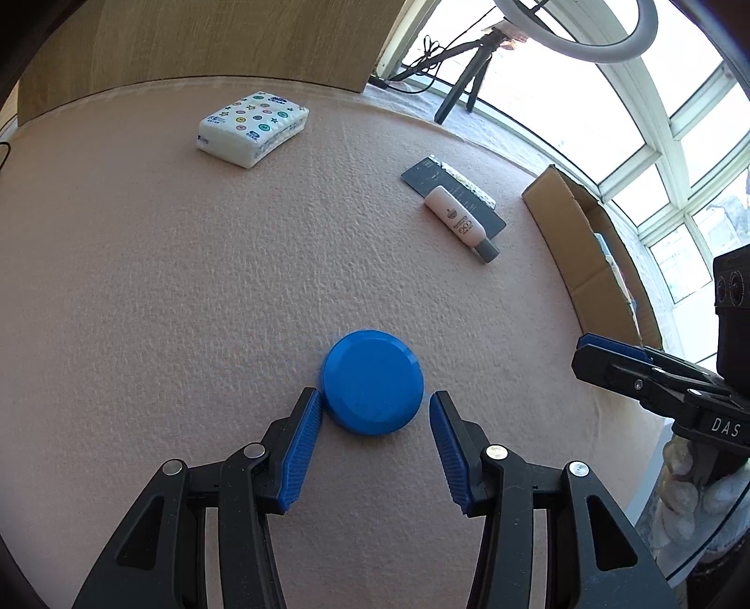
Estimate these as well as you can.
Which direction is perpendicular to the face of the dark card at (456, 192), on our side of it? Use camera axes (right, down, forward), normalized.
[0.29, -0.34, -0.89]
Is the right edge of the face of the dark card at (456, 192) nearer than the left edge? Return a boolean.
false
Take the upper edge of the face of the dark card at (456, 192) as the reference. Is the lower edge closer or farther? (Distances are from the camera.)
closer
